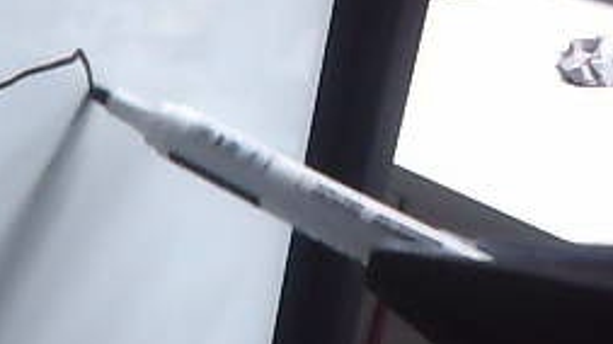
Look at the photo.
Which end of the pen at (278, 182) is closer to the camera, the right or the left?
Right
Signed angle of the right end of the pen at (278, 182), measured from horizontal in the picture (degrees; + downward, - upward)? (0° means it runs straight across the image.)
25
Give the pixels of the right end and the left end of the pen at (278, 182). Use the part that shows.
(477, 277) and (89, 93)
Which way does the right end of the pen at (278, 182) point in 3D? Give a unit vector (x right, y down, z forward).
(0.85, 0.41, -0.33)
